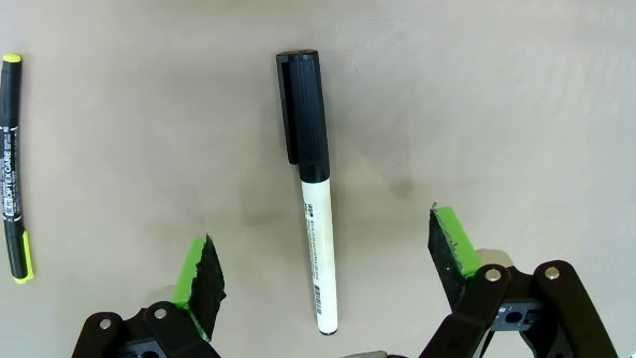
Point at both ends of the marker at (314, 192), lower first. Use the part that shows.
(331, 333) and (296, 50)
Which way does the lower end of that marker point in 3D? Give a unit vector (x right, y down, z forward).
(0.11, 0.88, 0.46)
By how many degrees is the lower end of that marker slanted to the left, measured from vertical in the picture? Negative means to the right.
-7
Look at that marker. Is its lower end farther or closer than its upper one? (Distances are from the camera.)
Farther.
